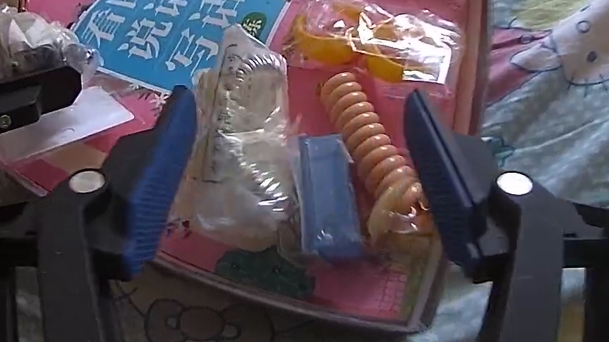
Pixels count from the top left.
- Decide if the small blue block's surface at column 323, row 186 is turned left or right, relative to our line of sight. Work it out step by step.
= Normal (right, down, forward): x=-0.22, y=-0.42, z=-0.88
Result: left
